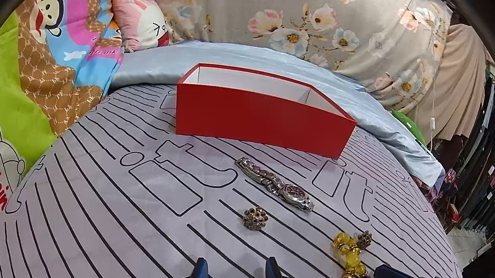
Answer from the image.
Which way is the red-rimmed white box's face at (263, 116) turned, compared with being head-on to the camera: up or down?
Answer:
Down.
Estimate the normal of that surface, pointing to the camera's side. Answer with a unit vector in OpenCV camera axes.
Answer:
x=0.06, y=0.52, z=-0.85
